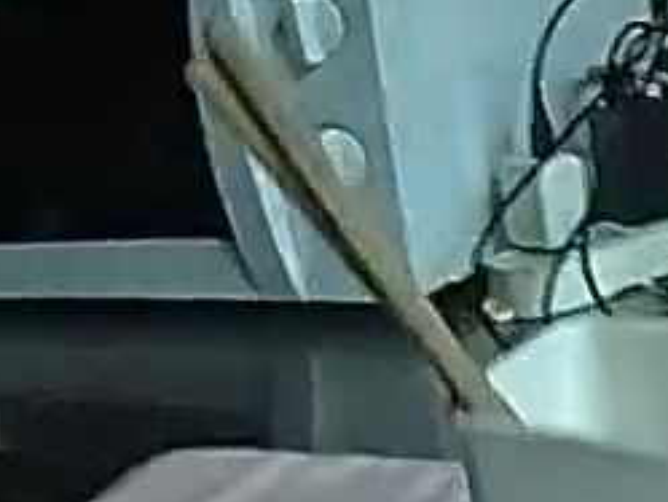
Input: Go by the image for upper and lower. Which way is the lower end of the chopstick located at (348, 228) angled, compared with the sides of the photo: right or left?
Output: Right
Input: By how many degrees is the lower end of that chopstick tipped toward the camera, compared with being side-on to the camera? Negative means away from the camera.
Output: -7
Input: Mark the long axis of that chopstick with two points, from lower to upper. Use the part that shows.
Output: (501, 422) and (196, 35)
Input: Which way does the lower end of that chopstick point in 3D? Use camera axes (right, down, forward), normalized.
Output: (0.62, 0.77, 0.13)
